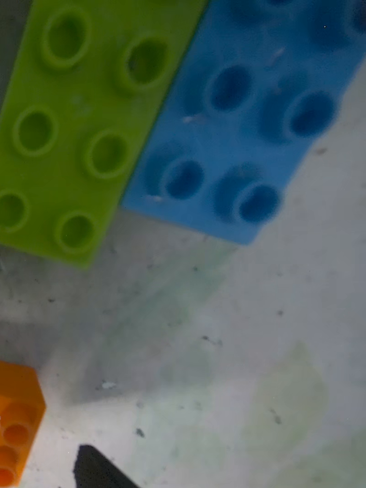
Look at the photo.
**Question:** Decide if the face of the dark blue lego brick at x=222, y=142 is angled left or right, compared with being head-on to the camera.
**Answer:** right

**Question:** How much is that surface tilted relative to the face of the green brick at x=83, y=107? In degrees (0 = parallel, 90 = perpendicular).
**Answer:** 1°

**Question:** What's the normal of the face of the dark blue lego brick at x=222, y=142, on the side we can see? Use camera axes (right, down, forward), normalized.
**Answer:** x=0.45, y=0.24, z=-0.86

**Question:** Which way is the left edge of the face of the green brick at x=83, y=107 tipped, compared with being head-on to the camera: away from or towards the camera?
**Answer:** towards

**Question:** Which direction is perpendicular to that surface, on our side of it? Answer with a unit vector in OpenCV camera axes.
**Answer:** x=0.46, y=0.26, z=-0.85

